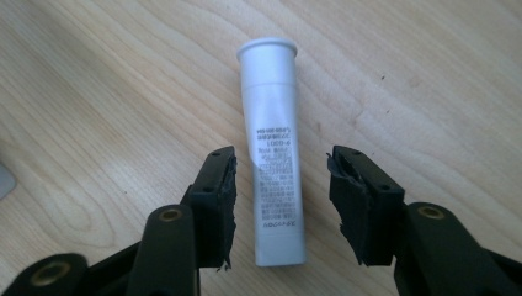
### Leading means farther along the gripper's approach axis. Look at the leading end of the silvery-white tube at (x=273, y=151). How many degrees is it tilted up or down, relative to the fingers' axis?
Up by 68 degrees

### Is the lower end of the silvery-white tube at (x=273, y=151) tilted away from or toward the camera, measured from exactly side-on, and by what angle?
Toward by 4 degrees

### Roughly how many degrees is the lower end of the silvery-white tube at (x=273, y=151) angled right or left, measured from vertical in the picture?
Right by 4 degrees

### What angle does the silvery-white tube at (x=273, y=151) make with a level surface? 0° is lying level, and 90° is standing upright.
3 degrees

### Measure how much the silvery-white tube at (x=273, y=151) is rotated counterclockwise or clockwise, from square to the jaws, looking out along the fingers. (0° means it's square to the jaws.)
Counterclockwise by 5 degrees

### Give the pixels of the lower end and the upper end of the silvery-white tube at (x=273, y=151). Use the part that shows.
(x=281, y=264) and (x=265, y=38)

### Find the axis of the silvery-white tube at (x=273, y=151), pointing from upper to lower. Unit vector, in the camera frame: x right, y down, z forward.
x=0.07, y=0.99, z=-0.08

